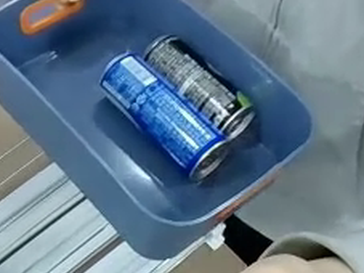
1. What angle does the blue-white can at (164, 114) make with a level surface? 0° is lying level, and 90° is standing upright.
0 deg.
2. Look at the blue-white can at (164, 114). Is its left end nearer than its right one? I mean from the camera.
No.
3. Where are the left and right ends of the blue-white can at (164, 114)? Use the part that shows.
(109, 63) and (218, 166)
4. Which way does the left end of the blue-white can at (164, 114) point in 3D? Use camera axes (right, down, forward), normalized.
[-0.67, -0.66, 0.34]
